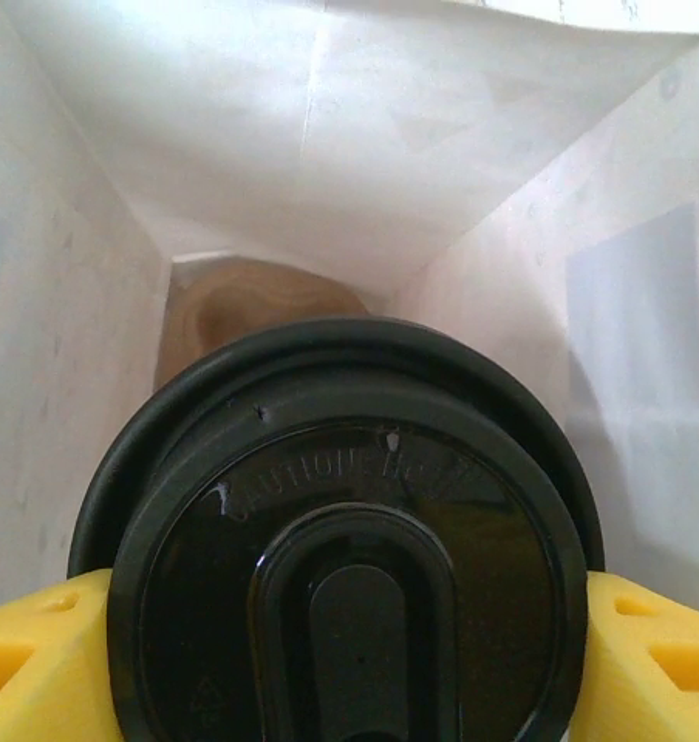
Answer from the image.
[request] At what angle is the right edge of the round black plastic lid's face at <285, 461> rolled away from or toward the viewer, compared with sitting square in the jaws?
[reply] away from the viewer by 4 degrees
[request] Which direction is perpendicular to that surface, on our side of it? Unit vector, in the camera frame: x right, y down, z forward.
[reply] x=0.08, y=-0.01, z=-1.00
